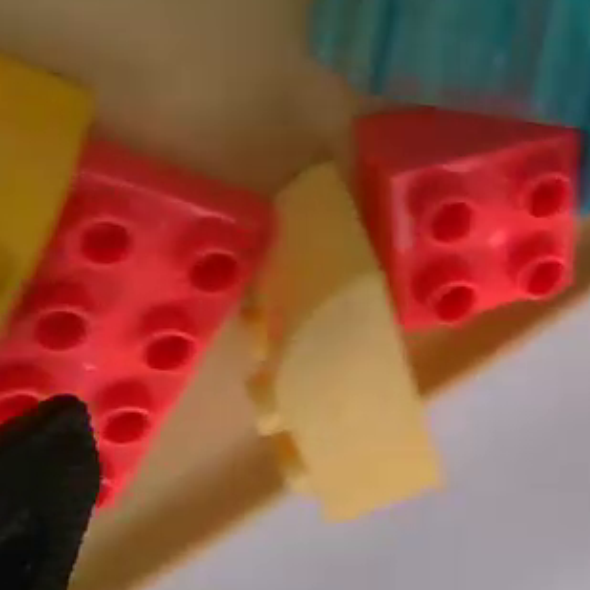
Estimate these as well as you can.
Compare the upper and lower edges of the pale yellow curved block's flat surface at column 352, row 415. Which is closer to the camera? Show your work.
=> Normal (right, down, forward): (0.09, 0.61, -0.79)
Result: The upper edge
